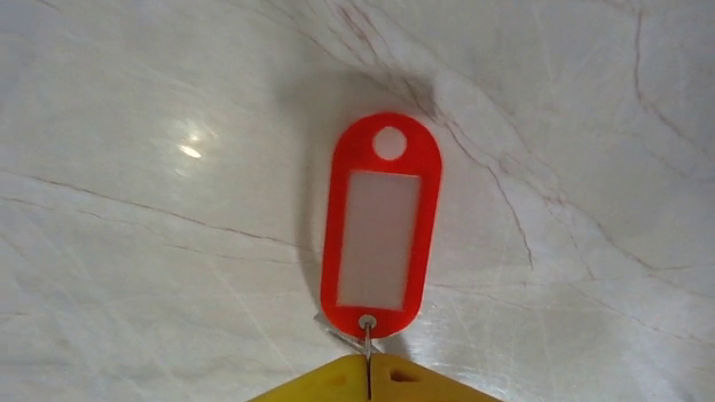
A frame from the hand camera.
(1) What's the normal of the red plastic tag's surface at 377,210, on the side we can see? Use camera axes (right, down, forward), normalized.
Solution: (-0.01, 0.50, -0.86)
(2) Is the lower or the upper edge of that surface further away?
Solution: lower
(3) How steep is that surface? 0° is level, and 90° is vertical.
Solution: 2°
